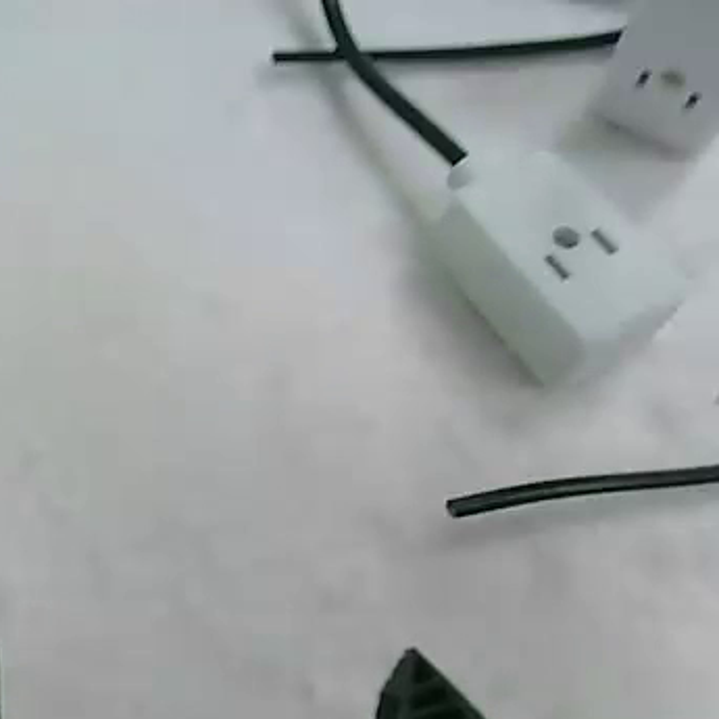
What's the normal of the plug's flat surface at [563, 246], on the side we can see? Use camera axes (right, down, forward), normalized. x=0.15, y=-0.51, z=-0.85
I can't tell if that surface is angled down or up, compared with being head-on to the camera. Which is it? Up.
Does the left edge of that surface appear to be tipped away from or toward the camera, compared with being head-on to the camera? Toward.
